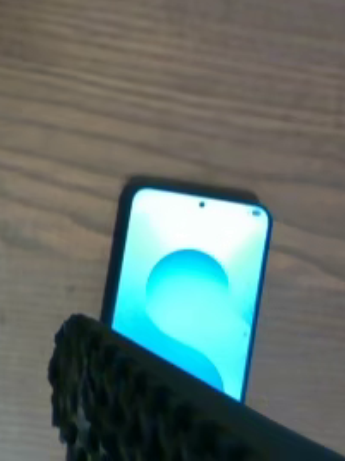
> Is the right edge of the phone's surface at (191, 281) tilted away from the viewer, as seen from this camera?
Yes
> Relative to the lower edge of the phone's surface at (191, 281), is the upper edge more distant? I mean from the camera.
No
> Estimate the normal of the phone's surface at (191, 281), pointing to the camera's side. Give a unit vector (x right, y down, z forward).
(0.55, 0.11, -0.83)
